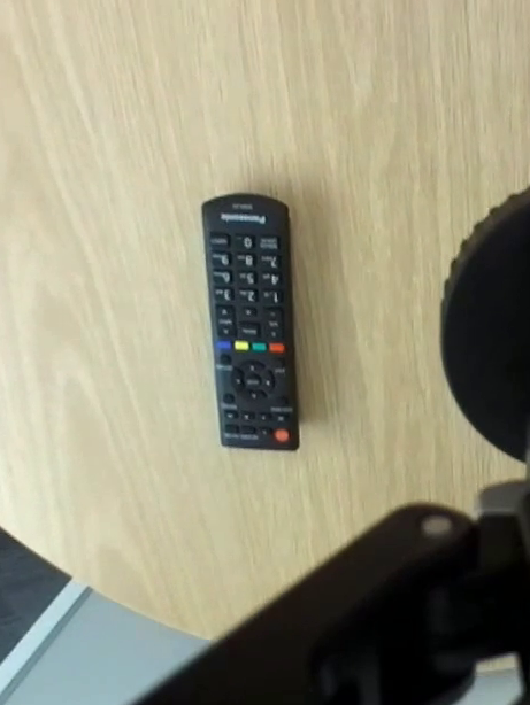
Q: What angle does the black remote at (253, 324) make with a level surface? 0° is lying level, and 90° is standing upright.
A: 1 degree
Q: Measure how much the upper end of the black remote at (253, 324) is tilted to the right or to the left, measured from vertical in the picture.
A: 3 degrees left
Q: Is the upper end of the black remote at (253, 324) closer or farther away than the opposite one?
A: closer
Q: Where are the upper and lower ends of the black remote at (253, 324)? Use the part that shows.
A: (246, 194) and (259, 452)
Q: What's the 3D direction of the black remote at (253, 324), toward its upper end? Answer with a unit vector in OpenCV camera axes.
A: [-0.04, -0.95, -0.32]
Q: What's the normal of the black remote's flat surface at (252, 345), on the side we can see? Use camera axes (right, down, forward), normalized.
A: [-0.27, 0.32, -0.91]
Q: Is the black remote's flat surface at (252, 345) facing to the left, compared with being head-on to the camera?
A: yes
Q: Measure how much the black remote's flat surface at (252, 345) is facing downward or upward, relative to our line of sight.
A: 19 degrees down
